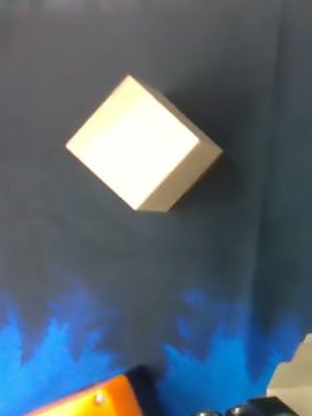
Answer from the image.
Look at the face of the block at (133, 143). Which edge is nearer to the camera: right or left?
right
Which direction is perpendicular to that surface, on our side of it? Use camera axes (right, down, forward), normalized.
(-0.33, -0.01, -0.94)
